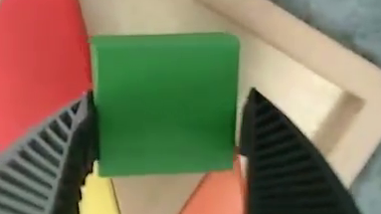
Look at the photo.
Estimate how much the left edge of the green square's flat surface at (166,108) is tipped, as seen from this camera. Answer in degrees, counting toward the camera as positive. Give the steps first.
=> Normal (right, down, forward): (0.11, 0.31, -0.94)
Result: 4
